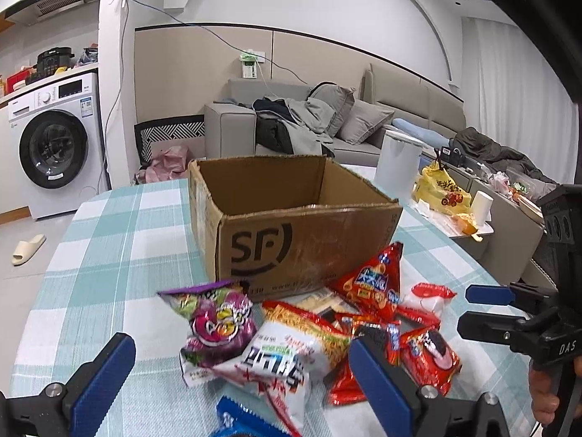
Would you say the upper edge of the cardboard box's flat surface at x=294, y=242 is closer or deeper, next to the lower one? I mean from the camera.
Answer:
Closer
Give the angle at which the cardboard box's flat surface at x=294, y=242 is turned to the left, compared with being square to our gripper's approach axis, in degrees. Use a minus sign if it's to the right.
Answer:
-16
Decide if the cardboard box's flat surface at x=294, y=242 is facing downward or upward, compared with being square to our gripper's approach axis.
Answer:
Down
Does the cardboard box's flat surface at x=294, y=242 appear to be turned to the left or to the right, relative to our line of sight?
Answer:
Right
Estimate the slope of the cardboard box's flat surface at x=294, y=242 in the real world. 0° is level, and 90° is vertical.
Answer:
89 deg
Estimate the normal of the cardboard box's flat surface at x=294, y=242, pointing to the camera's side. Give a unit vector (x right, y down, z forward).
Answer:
x=0.41, y=0.49, z=-0.77
